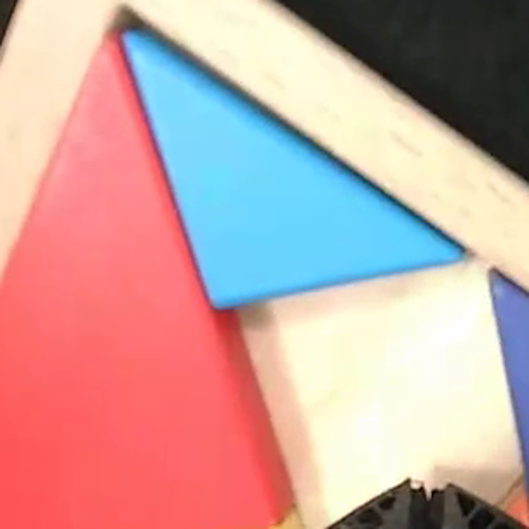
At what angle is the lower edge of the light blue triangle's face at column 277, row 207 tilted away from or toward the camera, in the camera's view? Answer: away from the camera by 8 degrees
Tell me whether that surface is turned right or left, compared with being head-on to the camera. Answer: left
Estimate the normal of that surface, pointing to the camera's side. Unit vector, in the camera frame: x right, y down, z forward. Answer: (-0.24, 0.20, -0.95)
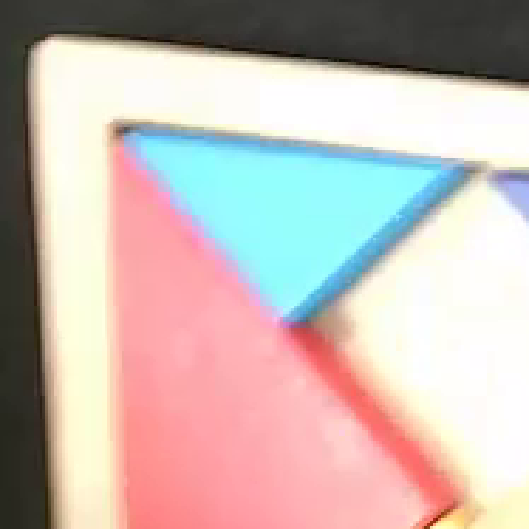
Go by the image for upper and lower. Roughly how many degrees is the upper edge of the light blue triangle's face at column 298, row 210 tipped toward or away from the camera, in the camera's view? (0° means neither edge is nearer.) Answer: toward the camera by 3 degrees
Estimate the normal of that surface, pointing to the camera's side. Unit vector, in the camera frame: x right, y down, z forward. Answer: (-0.44, 0.09, -0.89)
